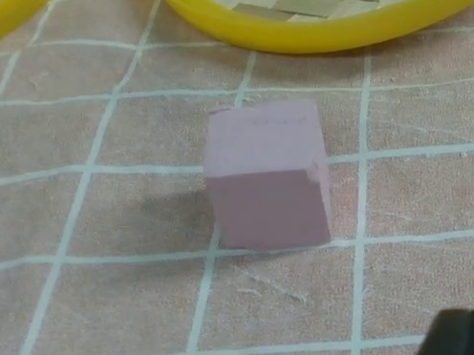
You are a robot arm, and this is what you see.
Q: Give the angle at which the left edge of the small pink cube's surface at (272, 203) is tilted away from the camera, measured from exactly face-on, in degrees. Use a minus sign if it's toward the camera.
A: 6
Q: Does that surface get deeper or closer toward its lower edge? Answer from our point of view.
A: deeper
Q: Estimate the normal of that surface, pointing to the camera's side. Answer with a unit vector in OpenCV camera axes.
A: x=-0.11, y=0.68, z=-0.72
